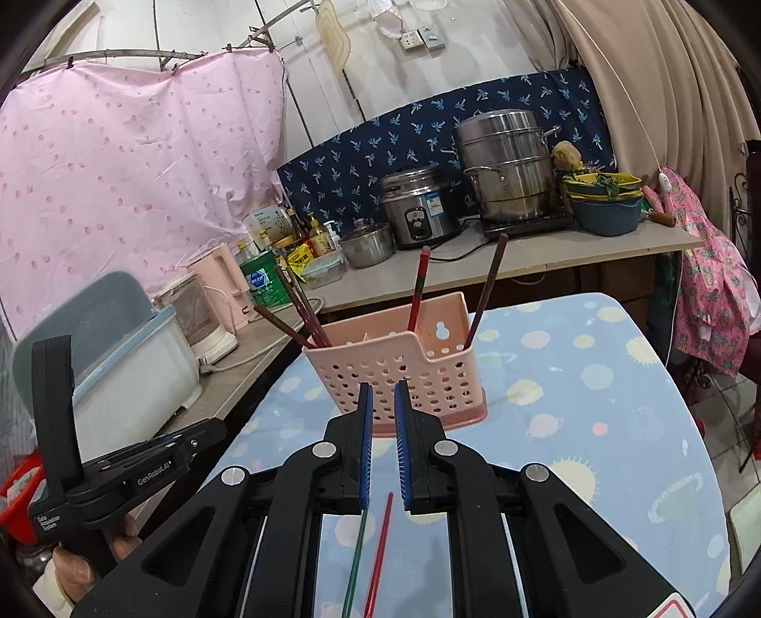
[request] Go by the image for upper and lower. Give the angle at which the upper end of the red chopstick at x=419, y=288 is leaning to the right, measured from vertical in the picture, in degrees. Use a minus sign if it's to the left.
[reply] 11
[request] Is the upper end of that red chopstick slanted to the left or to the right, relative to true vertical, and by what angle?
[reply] 27° right
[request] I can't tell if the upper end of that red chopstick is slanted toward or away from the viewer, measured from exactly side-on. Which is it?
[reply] toward
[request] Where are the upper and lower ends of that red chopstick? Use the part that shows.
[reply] x=427, y=246 and x=410, y=331
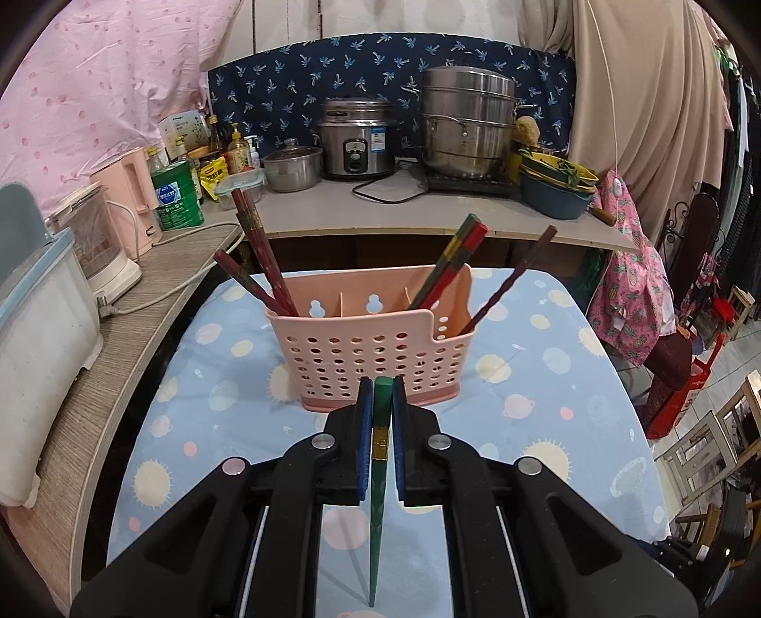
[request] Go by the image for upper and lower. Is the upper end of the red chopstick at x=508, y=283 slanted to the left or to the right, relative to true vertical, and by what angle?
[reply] 25° right
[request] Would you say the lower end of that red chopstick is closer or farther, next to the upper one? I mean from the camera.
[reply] farther
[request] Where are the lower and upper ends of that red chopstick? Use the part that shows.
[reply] x=459, y=337 and x=554, y=227
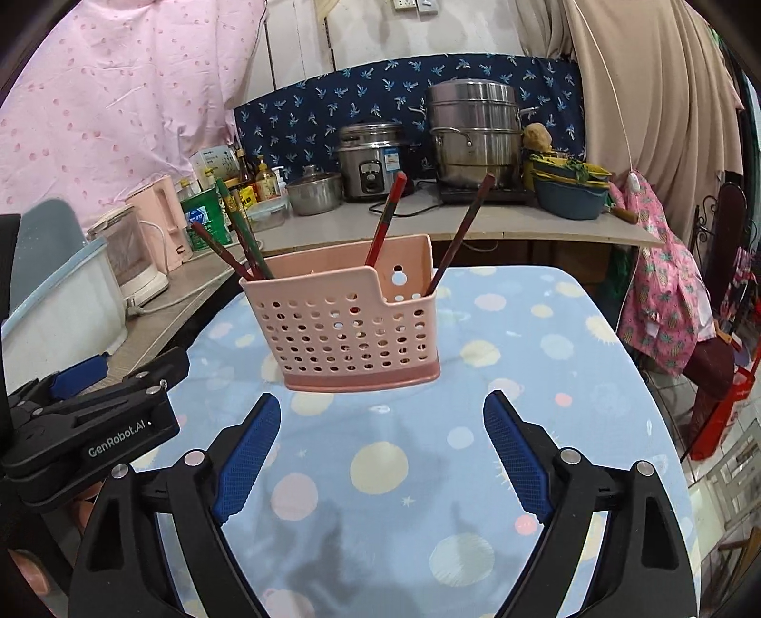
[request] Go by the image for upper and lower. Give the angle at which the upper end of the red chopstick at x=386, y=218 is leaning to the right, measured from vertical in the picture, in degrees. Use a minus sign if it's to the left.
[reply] 20
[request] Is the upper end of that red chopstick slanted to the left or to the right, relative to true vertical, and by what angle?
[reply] 27° right
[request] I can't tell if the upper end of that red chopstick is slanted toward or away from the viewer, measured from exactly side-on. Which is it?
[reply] toward
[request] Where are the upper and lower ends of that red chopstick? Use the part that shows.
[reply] x=403, y=171 and x=369, y=266
